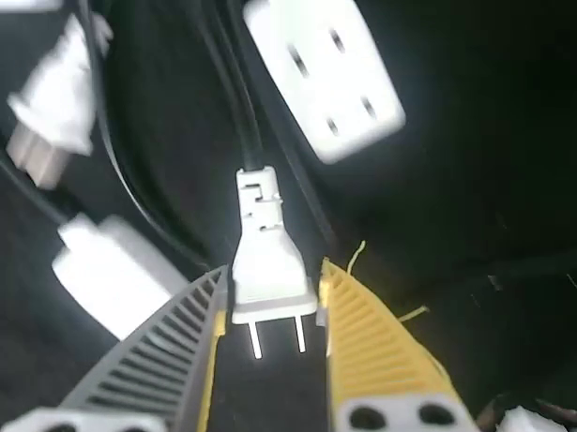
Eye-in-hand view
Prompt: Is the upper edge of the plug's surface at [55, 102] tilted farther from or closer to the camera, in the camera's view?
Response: Closer to the camera

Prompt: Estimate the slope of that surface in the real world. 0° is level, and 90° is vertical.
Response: 1°

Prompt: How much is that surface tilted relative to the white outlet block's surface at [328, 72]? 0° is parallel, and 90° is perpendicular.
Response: 3°

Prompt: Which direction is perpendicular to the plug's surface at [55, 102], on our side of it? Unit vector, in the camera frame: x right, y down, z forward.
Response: [0.06, 0.47, -0.88]

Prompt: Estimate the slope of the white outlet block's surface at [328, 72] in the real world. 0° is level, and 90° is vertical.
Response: 3°

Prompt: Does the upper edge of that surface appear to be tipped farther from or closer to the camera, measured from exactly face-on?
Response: Closer to the camera

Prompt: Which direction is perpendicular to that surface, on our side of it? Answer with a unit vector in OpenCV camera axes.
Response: [0.02, 0.51, -0.86]

